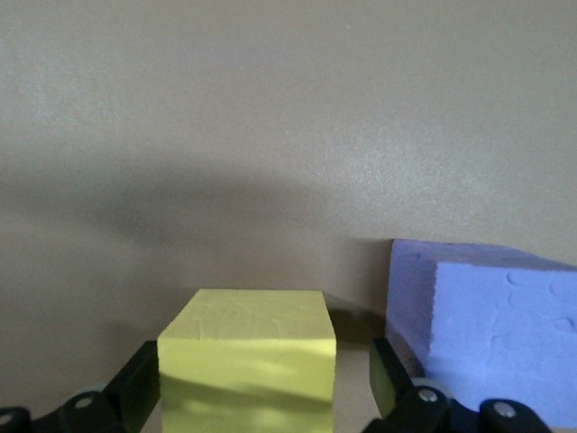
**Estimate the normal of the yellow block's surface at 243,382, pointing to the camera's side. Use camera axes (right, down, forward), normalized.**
[0.01, 0.06, -1.00]

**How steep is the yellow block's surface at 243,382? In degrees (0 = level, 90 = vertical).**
2 degrees

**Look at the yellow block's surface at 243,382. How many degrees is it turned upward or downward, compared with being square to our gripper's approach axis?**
3 degrees up

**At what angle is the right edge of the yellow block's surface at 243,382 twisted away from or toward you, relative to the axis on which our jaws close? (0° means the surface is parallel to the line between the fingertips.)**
0 degrees

